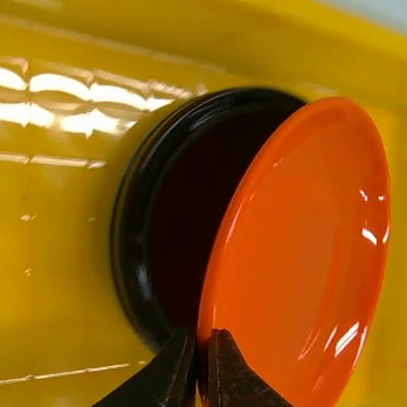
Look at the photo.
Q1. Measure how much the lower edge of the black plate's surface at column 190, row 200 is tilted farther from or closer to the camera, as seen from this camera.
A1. farther by 3 degrees

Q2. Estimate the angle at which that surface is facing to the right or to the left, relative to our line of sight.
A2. right by 29 degrees

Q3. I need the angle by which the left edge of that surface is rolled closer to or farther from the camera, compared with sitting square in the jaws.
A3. closer by 33 degrees

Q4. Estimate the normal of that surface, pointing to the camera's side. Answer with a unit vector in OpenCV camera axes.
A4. (0.52, 0.04, -0.86)

